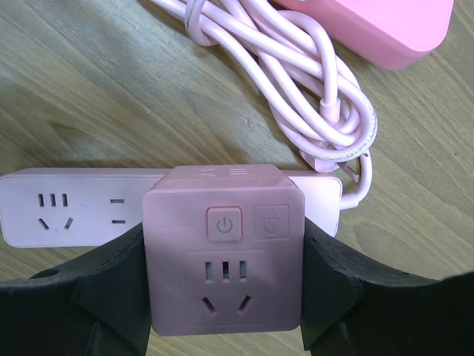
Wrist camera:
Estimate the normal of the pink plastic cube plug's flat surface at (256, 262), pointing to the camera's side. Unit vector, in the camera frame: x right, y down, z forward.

[0.05, 0.13, -0.99]

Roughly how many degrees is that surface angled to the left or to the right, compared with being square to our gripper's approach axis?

4° right

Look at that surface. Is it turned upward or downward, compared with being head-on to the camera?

down

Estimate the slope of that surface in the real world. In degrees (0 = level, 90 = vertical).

7°

